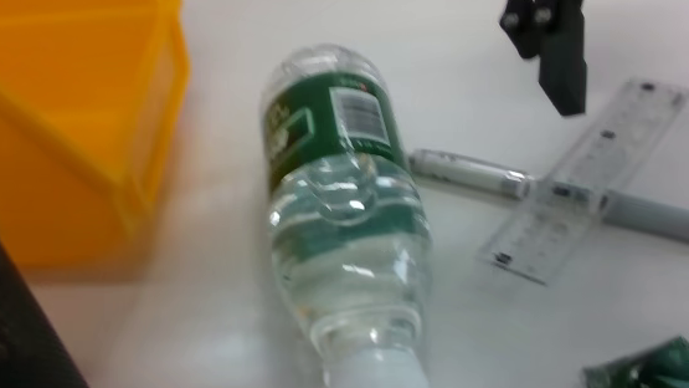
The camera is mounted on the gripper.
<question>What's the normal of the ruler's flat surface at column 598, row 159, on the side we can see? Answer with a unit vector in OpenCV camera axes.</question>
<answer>(-0.07, -0.72, -0.69)</answer>
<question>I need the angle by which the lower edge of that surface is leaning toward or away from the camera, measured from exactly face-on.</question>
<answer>Toward the camera by 49 degrees</answer>
